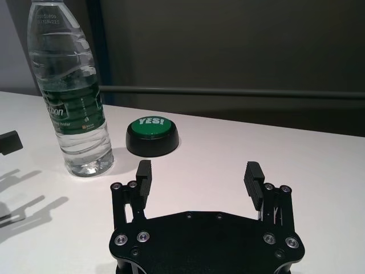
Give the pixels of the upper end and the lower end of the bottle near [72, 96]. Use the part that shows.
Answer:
[44, 0] and [94, 175]
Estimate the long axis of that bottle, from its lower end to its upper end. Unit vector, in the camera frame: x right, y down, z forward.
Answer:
(-0.03, -0.87, -0.50)
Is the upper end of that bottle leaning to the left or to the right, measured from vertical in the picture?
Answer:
Left
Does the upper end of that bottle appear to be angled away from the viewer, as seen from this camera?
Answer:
No
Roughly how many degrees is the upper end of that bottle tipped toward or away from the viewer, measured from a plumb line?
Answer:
1° away
